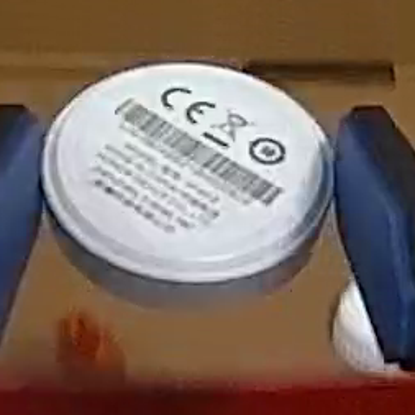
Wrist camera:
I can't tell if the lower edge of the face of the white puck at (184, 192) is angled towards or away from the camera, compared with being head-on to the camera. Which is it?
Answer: Towards.
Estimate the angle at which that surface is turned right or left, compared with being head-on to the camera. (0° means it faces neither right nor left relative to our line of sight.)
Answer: 2° right.
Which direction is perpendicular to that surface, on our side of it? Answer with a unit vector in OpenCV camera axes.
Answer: [0.03, -0.59, -0.81]
